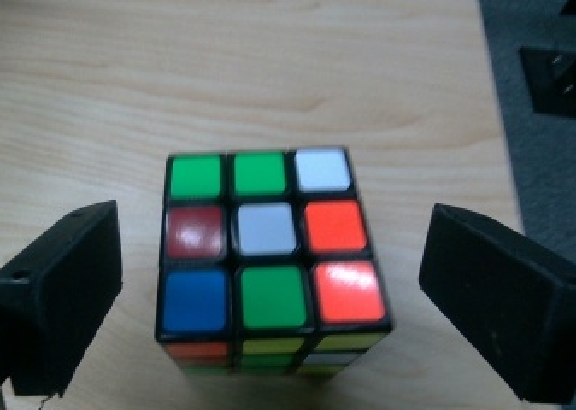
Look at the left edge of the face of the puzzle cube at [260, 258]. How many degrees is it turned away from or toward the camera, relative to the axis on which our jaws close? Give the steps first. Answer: Normal (right, down, forward): x=0.10, y=-0.53, z=-0.84
Line between the fingertips: x=0.99, y=0.01, z=0.15
Result: 2° away
